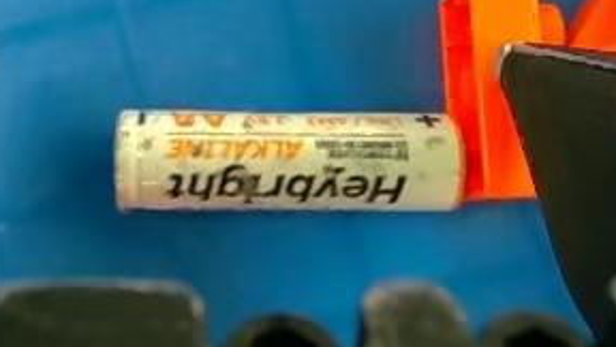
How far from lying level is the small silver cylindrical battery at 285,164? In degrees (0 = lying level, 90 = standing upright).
3°
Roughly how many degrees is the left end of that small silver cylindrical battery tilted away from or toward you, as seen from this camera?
Toward me by 10°
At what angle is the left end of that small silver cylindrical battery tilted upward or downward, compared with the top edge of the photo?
Upward by 1°
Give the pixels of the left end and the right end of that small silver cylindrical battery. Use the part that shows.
115,160 and 462,167
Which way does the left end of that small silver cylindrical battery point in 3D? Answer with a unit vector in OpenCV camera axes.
(-0.98, -0.01, -0.19)
